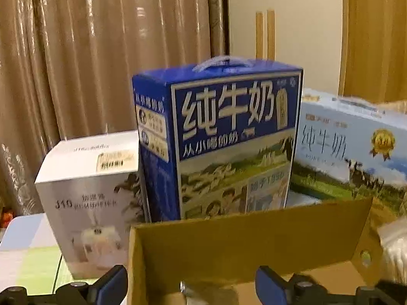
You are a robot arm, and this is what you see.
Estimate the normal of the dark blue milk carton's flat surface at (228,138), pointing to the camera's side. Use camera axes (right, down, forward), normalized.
(0.57, 0.32, -0.76)
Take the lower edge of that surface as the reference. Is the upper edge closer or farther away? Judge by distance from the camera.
closer
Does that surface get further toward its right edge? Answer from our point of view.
yes
